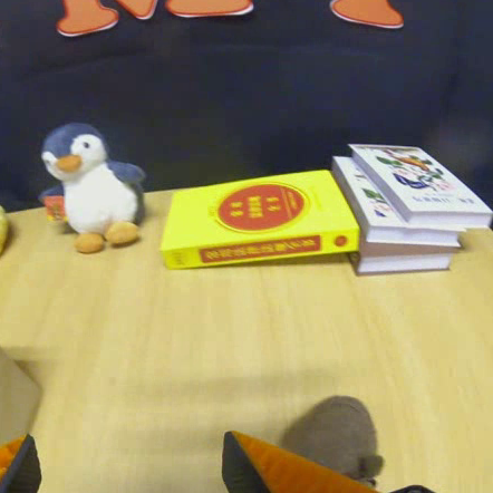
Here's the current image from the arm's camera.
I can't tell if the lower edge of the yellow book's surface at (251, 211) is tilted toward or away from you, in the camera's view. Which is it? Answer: toward me
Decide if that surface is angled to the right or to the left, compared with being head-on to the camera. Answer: to the left
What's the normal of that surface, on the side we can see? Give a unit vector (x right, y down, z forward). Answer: [-0.15, -0.77, -0.62]
